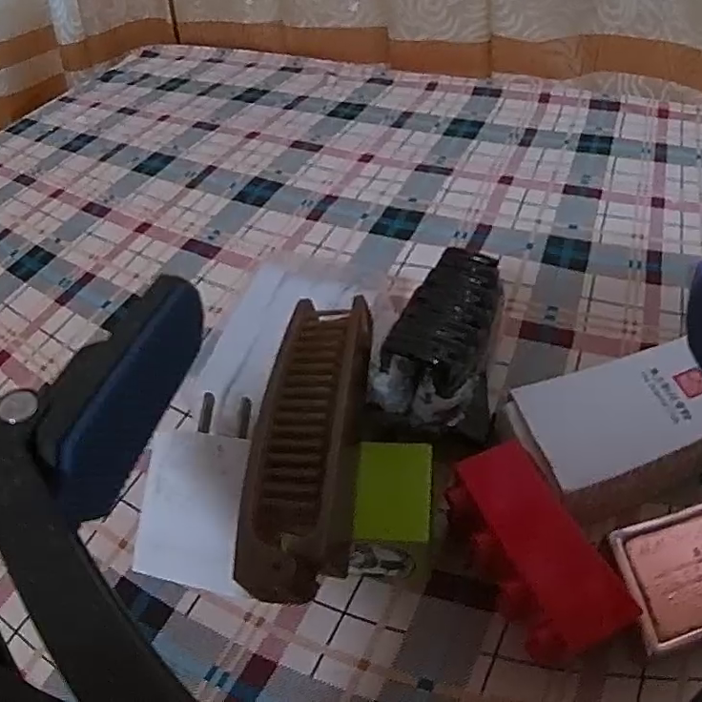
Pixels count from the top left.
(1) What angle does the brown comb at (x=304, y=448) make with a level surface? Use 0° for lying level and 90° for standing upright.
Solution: 2°
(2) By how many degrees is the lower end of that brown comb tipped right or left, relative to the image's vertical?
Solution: left by 12°
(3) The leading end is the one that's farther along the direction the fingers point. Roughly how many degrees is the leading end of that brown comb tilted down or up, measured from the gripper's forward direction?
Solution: up by 10°
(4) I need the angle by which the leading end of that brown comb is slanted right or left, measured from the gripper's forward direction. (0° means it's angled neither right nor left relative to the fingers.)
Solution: right by 1°
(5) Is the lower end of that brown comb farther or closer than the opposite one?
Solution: closer
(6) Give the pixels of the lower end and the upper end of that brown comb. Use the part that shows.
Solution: (x=274, y=604) and (x=338, y=289)
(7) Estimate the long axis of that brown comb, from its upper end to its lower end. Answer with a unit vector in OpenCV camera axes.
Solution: x=-0.13, y=0.74, z=-0.66
